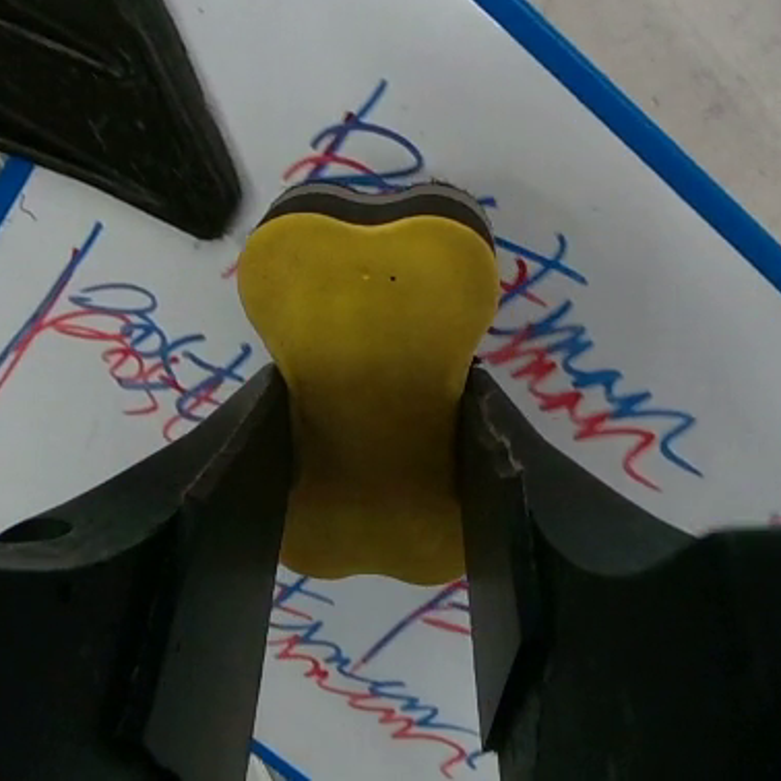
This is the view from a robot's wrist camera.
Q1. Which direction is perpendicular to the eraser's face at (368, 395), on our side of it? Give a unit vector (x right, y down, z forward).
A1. (-0.03, 0.57, -0.82)

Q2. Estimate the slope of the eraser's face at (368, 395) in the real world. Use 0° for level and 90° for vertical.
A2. 36°

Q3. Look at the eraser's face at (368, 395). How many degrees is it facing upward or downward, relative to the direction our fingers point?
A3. upward by 22°

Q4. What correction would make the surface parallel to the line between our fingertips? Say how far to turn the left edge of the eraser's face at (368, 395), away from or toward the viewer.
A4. 0°

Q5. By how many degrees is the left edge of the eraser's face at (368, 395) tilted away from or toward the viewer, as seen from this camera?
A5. away from the viewer by 4°

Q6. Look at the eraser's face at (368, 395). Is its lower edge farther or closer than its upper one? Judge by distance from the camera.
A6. farther

